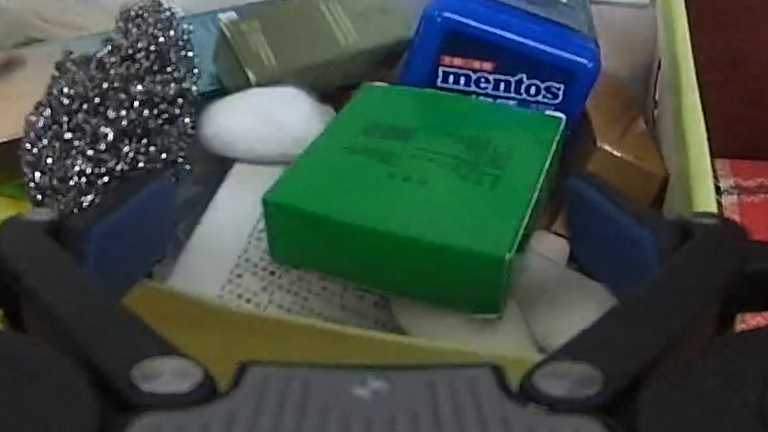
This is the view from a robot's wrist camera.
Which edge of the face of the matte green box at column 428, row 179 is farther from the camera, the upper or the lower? upper
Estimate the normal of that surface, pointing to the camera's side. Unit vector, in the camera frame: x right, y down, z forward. x=-0.03, y=-0.77, z=-0.63
